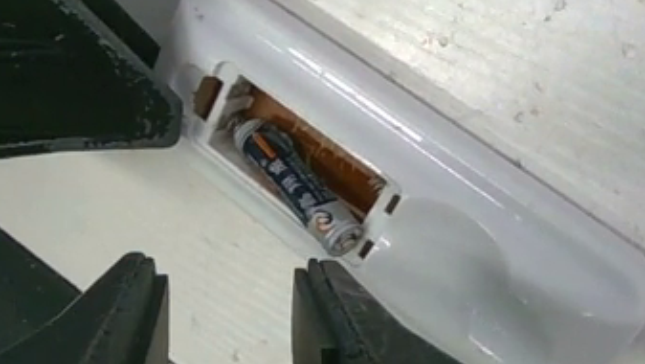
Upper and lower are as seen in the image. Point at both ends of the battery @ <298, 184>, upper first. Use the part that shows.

<242, 121> and <355, 247>

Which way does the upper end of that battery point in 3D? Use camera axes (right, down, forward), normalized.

x=-0.60, y=-0.64, z=0.48

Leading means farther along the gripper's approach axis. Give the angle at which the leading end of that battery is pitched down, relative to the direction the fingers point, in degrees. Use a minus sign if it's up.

1

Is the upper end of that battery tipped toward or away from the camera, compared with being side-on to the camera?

Away.

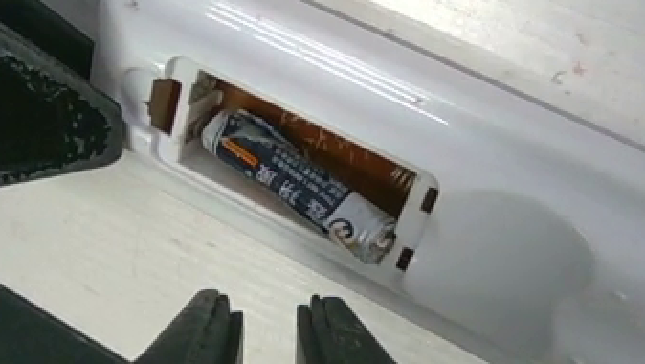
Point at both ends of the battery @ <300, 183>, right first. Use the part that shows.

<389, 250> and <211, 117>

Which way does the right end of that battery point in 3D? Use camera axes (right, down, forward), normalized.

x=0.76, y=0.56, z=-0.31

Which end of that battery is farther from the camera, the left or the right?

Left.

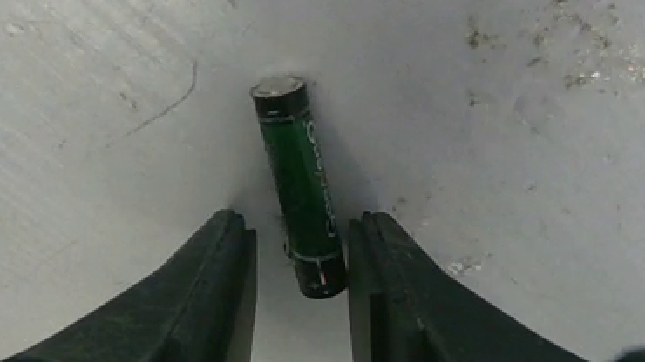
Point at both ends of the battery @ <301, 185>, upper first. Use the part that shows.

<275, 75> and <326, 297>

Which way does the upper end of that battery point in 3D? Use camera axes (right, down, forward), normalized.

x=-0.19, y=-0.89, z=-0.41

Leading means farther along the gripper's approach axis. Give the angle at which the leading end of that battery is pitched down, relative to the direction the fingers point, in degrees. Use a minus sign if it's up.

-61

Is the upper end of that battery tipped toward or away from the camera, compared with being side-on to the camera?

Toward.

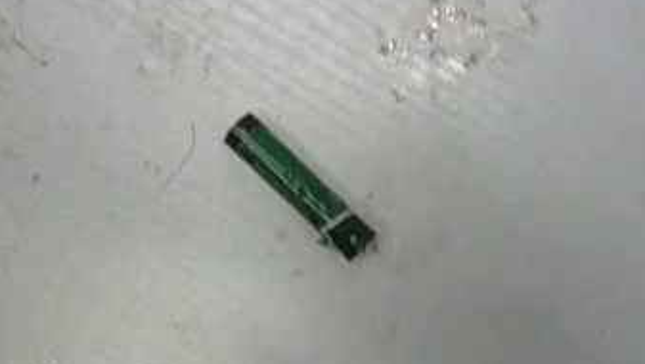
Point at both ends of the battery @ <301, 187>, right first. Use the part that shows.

<364, 250> and <236, 122>

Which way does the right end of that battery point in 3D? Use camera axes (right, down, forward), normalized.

x=0.71, y=0.70, z=-0.06

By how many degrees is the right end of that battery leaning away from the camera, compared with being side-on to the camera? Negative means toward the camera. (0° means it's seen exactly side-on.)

-4

